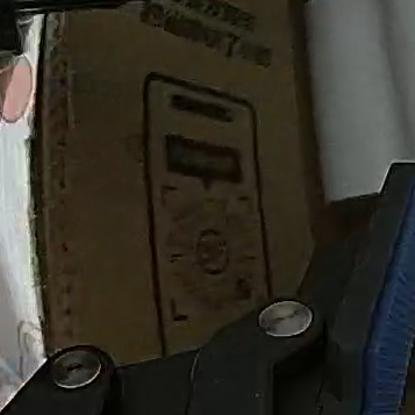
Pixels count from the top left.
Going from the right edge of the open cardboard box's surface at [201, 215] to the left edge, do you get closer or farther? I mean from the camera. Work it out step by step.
Normal (right, down, forward): [0.73, -0.13, -0.67]
Result: closer

